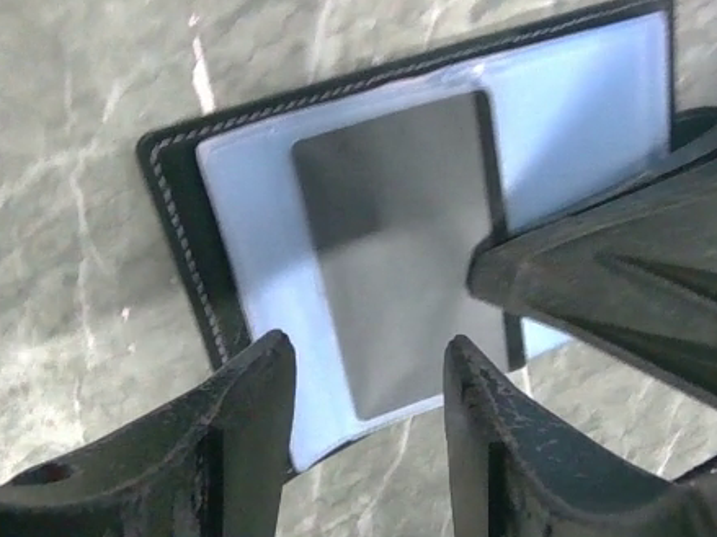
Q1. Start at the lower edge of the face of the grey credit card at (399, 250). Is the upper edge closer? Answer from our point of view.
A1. yep

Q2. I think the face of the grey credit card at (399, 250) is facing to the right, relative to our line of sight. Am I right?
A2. yep

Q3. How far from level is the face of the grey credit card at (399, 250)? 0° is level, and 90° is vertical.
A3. 2°

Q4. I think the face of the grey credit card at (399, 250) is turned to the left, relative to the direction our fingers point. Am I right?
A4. nope

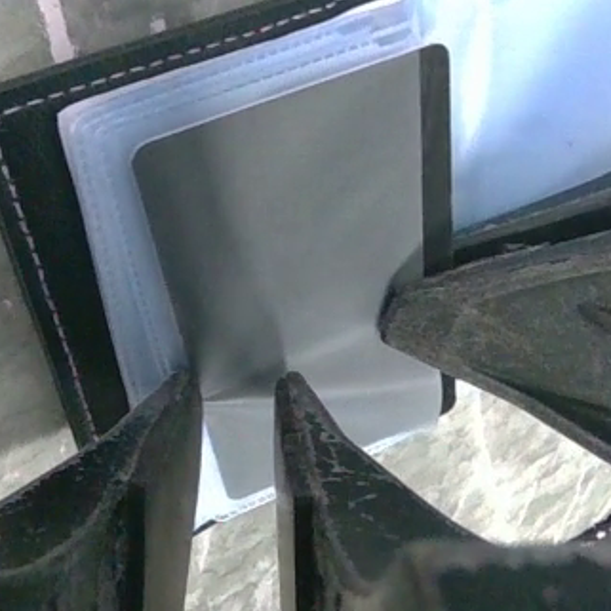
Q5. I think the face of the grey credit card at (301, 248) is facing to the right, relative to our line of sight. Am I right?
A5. yep

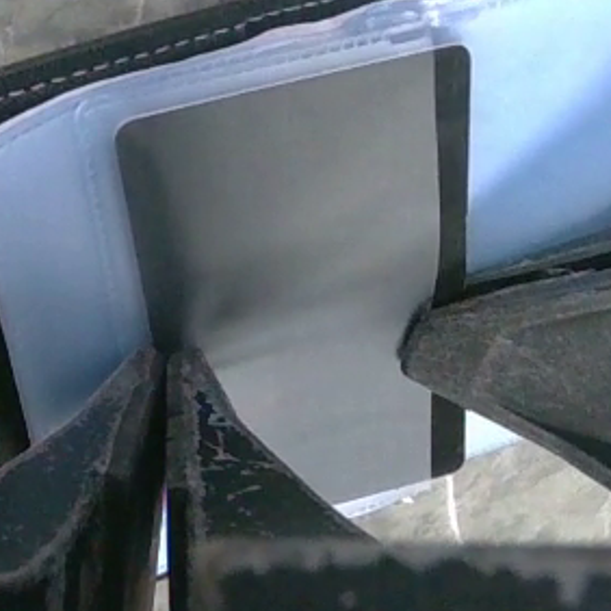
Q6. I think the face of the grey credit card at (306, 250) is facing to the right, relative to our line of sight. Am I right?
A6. yep

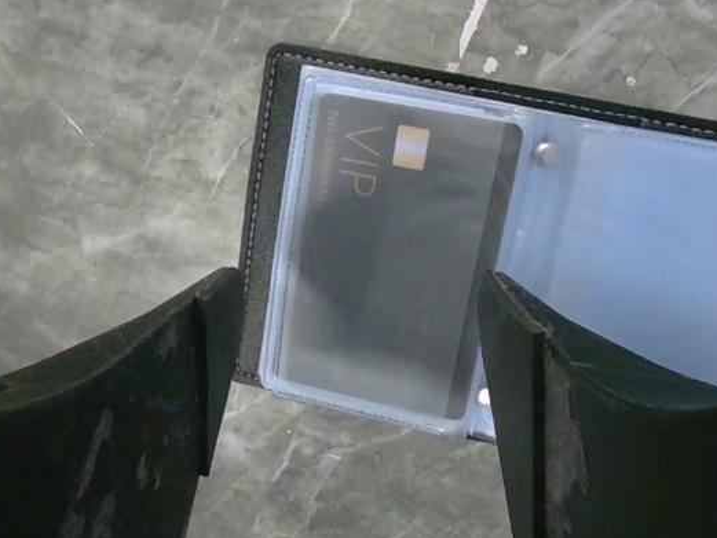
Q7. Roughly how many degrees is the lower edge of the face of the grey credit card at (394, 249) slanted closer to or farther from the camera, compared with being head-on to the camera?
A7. 15° farther from the camera

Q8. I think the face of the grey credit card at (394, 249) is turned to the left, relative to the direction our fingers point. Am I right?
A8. yep

